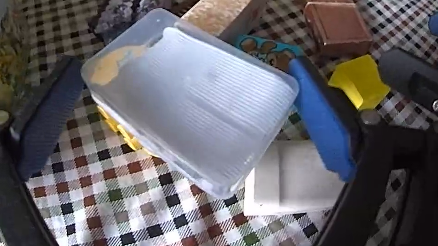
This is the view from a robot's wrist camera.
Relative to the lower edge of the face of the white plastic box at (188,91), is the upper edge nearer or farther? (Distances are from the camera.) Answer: farther
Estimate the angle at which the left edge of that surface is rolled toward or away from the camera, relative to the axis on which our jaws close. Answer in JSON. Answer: {"direction": "away", "degrees": 1}
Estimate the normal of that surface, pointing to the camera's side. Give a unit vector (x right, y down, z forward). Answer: (0.09, -0.39, -0.92)
